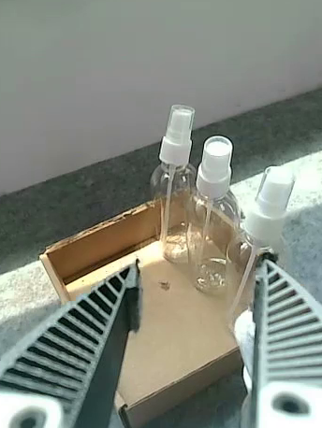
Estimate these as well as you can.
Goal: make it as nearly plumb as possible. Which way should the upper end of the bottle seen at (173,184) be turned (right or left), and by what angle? Turn it left by 8 deg.
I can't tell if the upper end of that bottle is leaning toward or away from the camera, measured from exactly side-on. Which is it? Toward.
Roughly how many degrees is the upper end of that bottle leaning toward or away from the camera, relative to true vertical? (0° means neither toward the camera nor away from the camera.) Away by 6 deg.
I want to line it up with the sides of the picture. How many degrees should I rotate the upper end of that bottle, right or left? Turn it left by 4 deg.
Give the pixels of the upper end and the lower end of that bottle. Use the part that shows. (178,105) and (168,261)
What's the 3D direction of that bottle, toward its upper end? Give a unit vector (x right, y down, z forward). [0.04, -0.80, -0.61]
